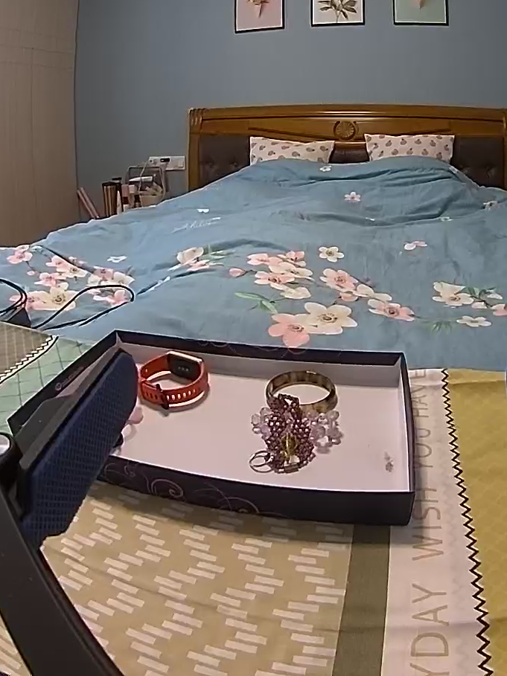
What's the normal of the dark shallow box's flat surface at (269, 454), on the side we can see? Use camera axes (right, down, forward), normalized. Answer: x=-0.05, y=-0.89, z=-0.46
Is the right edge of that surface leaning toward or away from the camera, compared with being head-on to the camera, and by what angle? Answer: 4° toward the camera
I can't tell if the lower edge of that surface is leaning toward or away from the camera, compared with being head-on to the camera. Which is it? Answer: toward the camera
